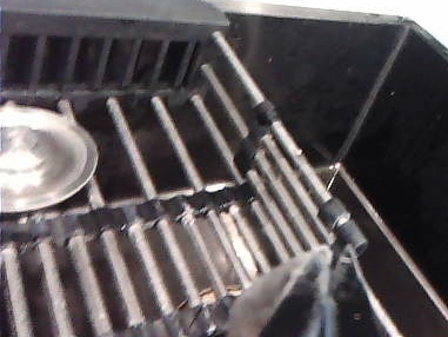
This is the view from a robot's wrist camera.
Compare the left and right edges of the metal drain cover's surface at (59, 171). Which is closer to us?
Left

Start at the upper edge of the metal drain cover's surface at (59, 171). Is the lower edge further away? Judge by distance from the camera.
No

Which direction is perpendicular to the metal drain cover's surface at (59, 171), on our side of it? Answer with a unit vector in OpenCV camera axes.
[0.28, -0.69, -0.67]

